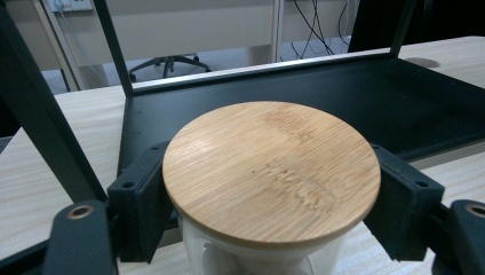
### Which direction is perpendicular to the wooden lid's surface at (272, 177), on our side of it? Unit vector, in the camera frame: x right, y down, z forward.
[-0.04, -0.81, -0.59]

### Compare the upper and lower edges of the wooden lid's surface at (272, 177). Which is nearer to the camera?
Lower

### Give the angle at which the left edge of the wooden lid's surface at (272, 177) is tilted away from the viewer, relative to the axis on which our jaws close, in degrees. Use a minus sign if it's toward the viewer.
2

